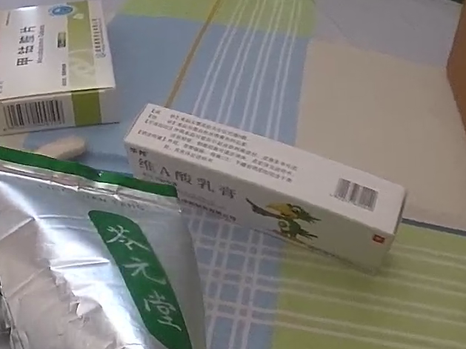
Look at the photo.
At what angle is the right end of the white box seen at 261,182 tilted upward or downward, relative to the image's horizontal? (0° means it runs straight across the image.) Downward by 20°.
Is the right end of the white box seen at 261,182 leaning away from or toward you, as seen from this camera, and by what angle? Toward me by 11°.
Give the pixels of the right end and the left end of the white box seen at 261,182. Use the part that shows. 394,235 and 125,136
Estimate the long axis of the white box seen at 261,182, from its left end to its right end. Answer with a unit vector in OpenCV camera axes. x=0.92, y=0.32, z=-0.22
